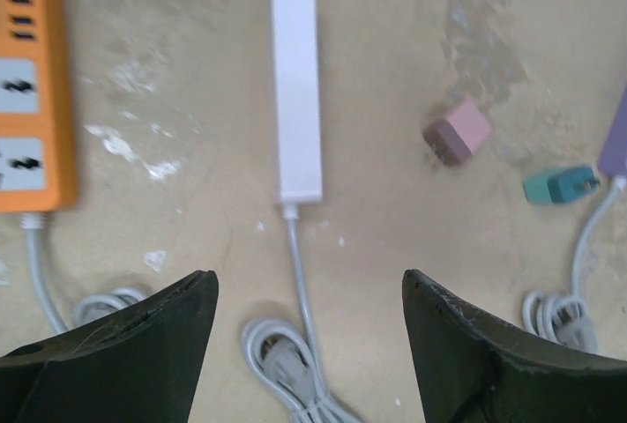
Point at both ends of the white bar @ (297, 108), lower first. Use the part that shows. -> (304, 203) and (290, 0)
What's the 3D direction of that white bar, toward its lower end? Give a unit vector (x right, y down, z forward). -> x=0.07, y=1.00, z=0.06
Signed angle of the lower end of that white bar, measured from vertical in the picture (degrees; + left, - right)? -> -4
